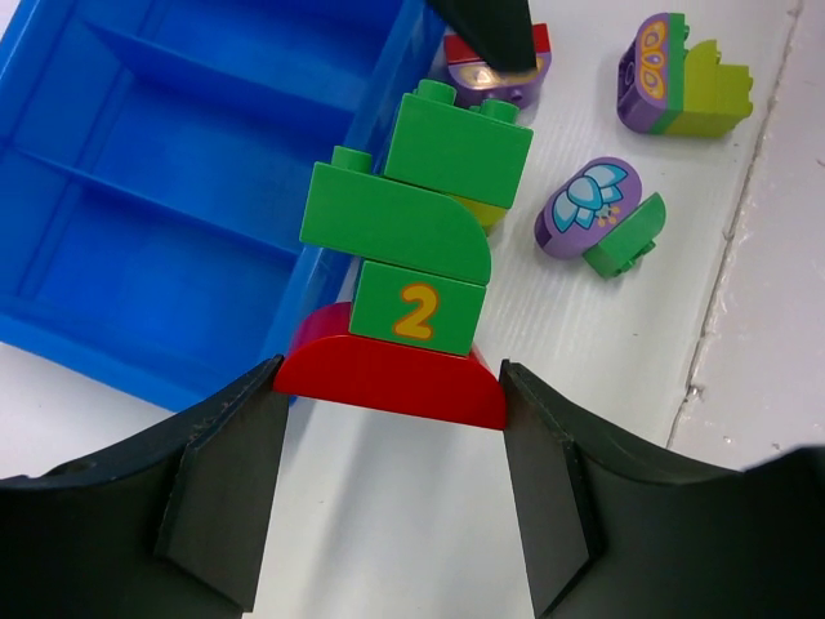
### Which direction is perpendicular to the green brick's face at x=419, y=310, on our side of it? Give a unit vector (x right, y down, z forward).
[0.07, 0.29, -0.96]

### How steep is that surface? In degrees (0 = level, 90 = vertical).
24°.

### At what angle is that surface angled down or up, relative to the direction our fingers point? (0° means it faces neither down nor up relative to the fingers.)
Up by 33°.

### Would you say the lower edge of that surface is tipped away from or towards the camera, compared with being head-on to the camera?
Away.

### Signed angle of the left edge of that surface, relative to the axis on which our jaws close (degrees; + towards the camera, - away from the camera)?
4

